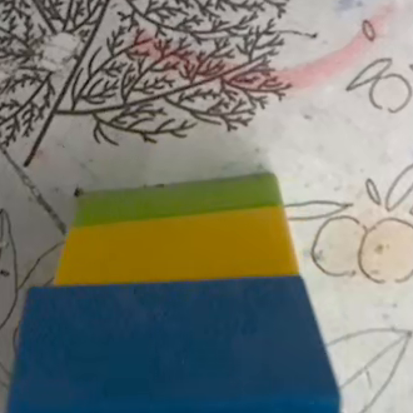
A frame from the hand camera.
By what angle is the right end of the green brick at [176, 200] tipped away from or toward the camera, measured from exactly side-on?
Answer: Away by 1 degree.
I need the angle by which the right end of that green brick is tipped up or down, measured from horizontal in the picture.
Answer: Up by 6 degrees.
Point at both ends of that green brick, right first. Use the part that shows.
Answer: [279, 188] and [73, 211]
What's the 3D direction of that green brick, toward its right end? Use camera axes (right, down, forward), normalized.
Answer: [0.99, -0.11, 0.05]
